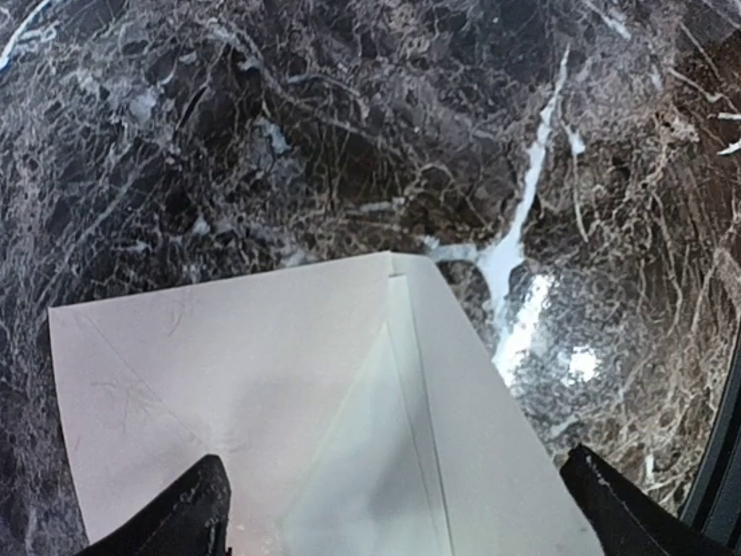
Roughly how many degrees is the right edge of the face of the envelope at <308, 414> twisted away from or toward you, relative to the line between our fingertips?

away by 10°

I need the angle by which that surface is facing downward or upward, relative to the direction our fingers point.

up by 39°

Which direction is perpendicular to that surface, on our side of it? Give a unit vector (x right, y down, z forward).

[0.11, -0.18, -0.98]

